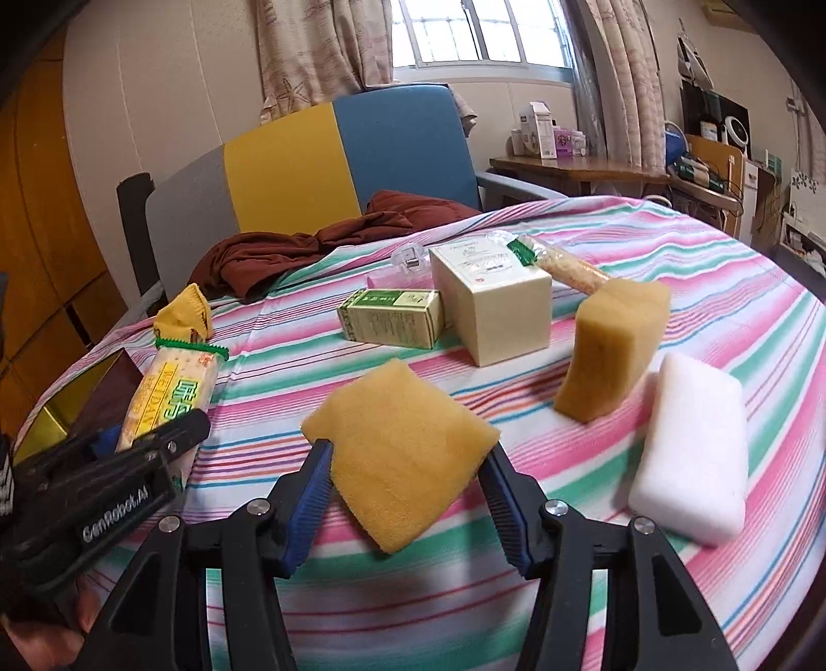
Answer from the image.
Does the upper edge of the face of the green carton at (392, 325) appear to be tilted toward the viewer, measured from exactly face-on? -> Yes
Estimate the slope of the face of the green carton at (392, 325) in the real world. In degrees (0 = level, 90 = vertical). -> 87 degrees
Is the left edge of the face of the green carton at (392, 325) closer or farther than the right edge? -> Farther
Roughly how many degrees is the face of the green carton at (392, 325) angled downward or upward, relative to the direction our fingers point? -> 24 degrees downward
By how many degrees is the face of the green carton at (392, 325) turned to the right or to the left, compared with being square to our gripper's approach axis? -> 26 degrees to the left
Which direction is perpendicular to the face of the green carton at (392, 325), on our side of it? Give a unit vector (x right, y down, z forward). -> (-0.38, 0.51, -0.77)
